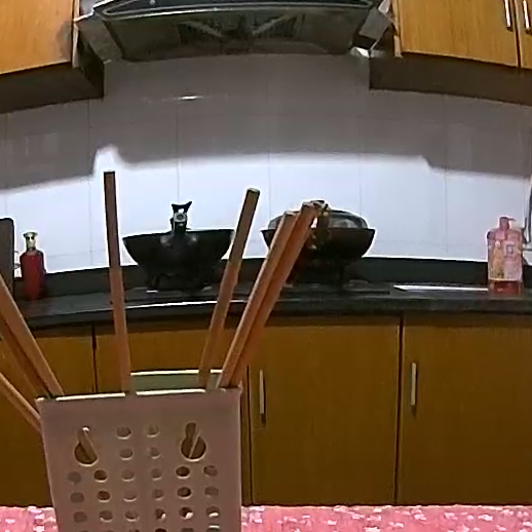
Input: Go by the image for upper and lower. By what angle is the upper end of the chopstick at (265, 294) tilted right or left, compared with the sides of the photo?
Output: right by 25 degrees
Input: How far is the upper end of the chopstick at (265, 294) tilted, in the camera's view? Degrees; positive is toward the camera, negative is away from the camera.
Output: 18
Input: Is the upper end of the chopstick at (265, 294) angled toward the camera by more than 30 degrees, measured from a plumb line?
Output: no
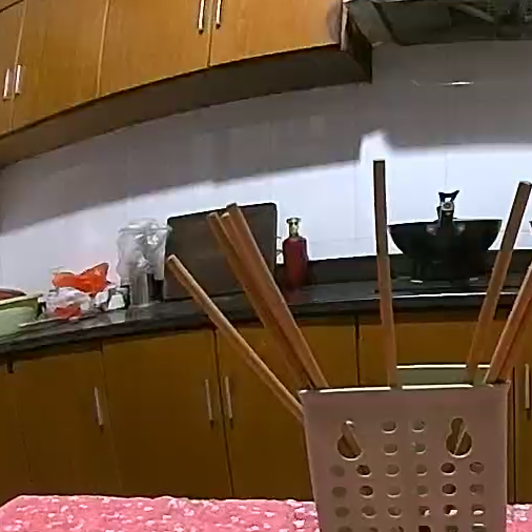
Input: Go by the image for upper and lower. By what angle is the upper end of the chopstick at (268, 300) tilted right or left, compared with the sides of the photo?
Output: left by 30 degrees
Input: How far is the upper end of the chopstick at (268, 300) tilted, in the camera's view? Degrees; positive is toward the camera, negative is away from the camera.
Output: 9
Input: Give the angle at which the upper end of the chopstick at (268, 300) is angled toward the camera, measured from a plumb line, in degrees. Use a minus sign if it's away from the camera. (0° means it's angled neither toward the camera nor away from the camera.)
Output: 7
